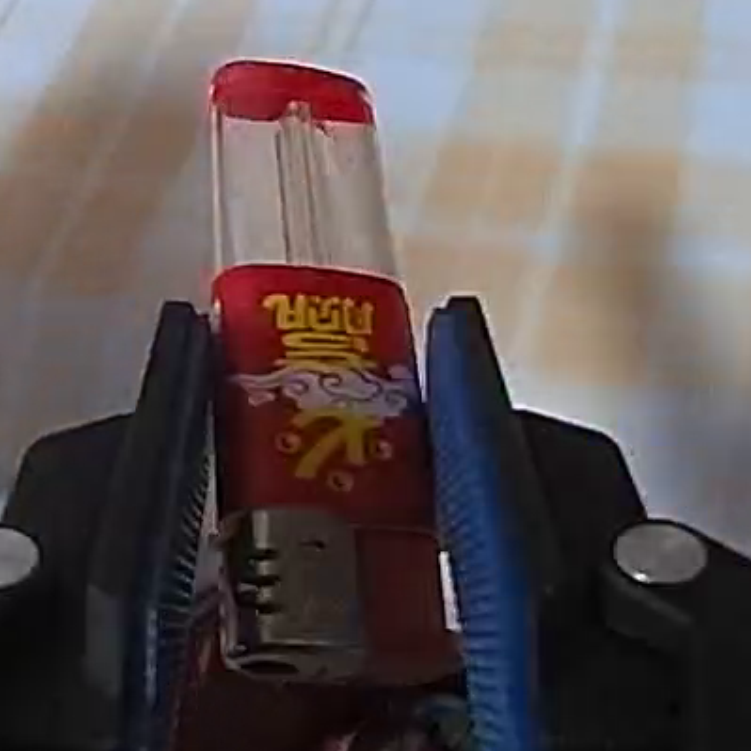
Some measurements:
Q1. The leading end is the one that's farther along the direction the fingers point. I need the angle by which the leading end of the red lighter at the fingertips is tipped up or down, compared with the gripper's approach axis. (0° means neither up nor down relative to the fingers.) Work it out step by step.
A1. Ends: upper column 287, row 55; lower column 347, row 690
Axis, lower to upper (right, down, forward): x=-0.11, y=-0.84, z=0.54
Fingers: x=-0.05, y=-0.51, z=0.86
Result: Up by 26 degrees

